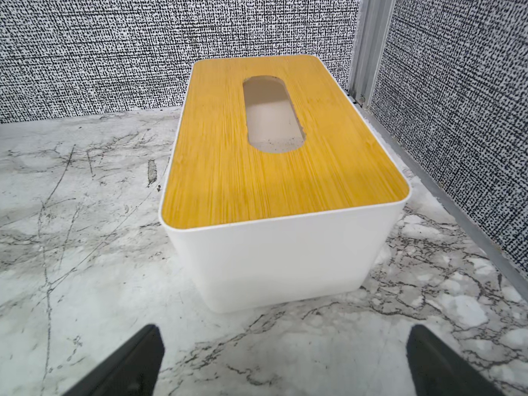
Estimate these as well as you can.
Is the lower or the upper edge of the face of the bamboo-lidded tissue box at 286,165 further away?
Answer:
the upper edge
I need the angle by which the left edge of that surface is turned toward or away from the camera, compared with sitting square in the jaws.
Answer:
toward the camera by 1°
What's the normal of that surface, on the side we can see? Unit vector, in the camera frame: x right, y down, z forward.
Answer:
[-0.05, -0.70, -0.71]
